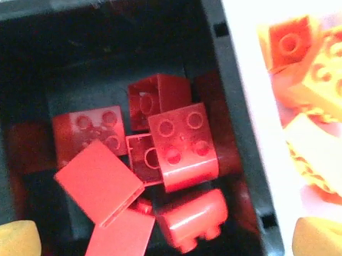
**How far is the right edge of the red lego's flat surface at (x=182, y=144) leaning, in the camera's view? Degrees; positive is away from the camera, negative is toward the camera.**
7

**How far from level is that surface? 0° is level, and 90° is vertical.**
4 deg.

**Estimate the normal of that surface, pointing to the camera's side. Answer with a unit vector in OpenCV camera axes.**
x=0.08, y=-0.14, z=-0.99

